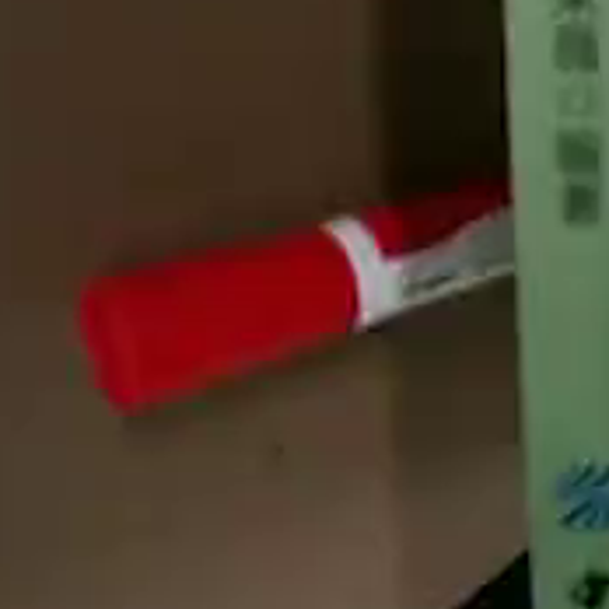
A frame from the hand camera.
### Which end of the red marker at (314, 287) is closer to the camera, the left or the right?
Left.

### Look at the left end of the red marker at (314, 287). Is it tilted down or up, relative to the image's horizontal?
Down.

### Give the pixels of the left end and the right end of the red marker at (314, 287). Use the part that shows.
(90, 357) and (519, 223)

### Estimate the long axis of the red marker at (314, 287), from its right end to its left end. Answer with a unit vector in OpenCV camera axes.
(-0.86, 0.27, -0.43)

